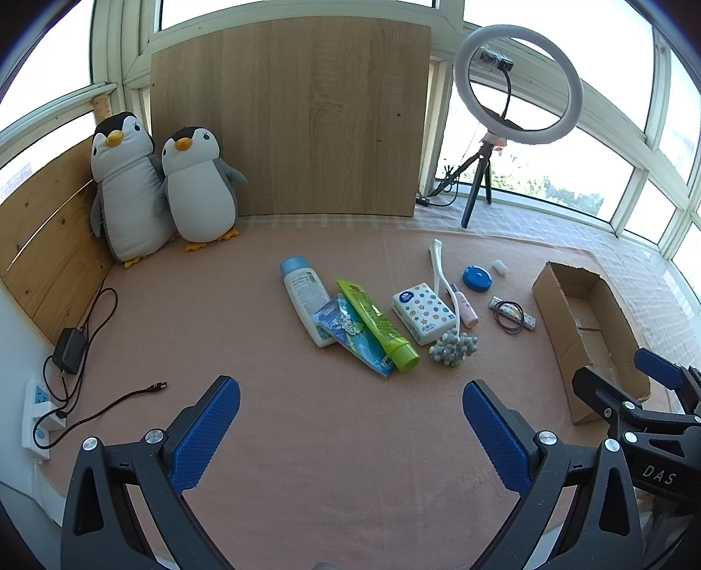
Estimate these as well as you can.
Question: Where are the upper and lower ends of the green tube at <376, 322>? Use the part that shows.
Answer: <340, 276> and <412, 367>

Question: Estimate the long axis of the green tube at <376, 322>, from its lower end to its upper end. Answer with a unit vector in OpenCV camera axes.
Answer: (-0.48, -0.60, 0.64)

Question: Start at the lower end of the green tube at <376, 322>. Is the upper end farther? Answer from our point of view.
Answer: yes

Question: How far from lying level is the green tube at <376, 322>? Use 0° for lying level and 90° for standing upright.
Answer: 3°

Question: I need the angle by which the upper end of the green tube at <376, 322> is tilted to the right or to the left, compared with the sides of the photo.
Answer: 38° left

